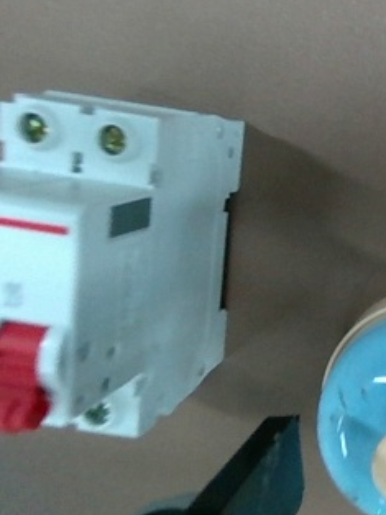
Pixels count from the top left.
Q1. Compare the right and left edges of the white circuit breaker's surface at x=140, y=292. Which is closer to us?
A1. left

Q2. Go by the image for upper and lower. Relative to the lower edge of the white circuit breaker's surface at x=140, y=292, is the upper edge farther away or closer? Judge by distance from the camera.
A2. closer

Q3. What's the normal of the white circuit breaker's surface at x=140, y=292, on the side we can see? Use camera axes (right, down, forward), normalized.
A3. x=0.88, y=0.18, z=-0.44

